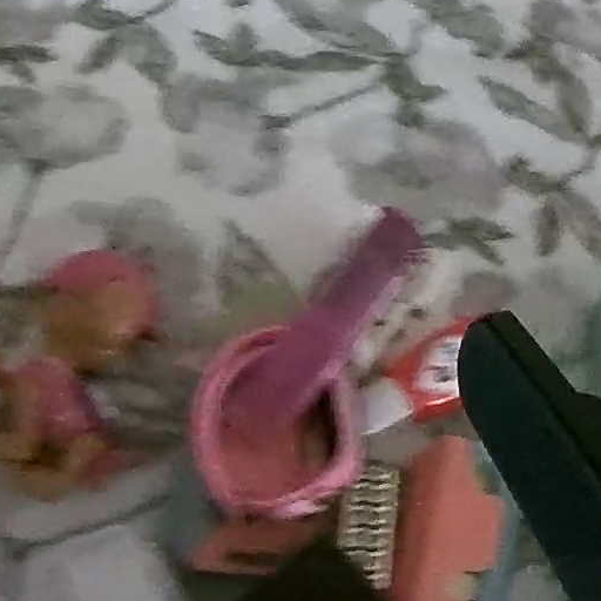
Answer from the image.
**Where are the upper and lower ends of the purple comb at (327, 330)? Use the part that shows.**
(411, 219) and (238, 436)

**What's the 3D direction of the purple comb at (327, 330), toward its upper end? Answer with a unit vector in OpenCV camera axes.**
x=0.62, y=-0.78, z=0.05

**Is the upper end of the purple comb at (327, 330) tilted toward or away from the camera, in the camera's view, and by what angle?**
2° away

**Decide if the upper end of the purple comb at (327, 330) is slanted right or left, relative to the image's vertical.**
Right

